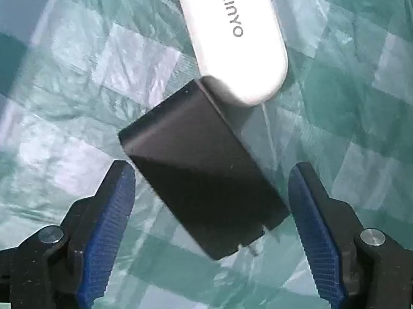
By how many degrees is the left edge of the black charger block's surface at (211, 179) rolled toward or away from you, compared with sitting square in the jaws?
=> 1 degree away from me.
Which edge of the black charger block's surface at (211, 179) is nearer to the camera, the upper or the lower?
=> The upper edge.
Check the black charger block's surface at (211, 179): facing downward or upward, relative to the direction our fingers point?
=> Upward.
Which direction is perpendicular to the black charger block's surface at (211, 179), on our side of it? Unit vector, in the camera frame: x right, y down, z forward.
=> x=-0.02, y=0.22, z=-0.98
